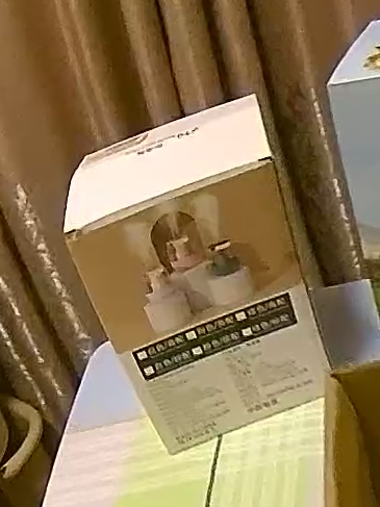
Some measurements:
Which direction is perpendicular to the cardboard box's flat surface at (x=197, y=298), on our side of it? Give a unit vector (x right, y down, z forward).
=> x=0.03, y=0.46, z=-0.89
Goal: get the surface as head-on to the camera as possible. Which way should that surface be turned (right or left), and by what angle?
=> Turn it left by 3 degrees.
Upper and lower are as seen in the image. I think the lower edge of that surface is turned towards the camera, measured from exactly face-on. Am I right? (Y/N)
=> N
